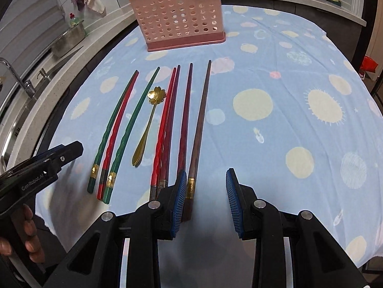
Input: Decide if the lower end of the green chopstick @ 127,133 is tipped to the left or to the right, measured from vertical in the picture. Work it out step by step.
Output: Ends: lower 105,203; upper 159,67
Result: left
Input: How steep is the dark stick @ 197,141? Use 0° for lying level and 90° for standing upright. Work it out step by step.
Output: Ends: upper 210,60; lower 186,222
Axis, lower to upper (right, down, forward): (0.15, -0.87, 0.46)
Up: (-0.22, -0.48, -0.85)
Result: 0 deg
